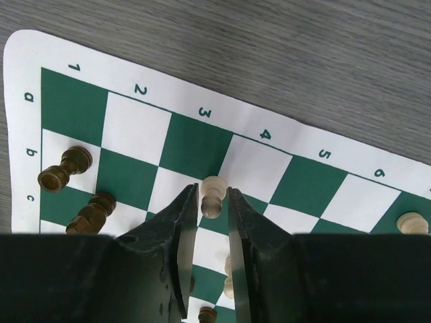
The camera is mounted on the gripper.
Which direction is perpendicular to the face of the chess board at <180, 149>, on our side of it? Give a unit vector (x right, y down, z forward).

[-0.07, 0.45, -0.89]

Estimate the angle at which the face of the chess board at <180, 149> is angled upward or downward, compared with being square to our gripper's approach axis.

24 degrees upward

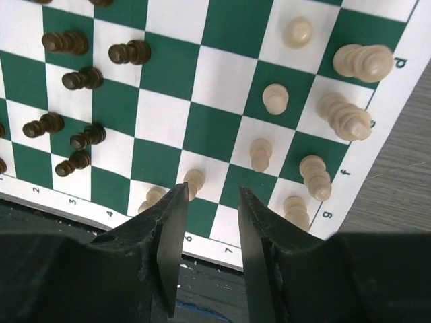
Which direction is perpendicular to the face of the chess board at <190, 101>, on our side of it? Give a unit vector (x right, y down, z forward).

[-0.18, 0.40, -0.90]

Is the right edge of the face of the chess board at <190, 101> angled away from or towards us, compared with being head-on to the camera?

towards us

